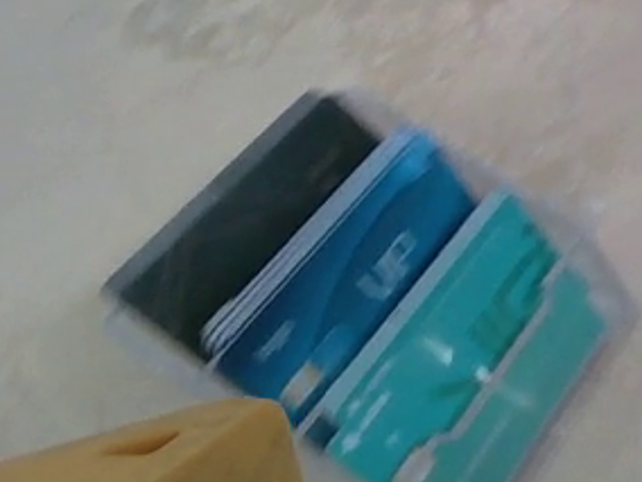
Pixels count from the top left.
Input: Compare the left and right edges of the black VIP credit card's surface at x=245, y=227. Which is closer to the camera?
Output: Left.
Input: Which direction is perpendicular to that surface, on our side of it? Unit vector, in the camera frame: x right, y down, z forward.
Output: [0.25, -0.04, -0.97]
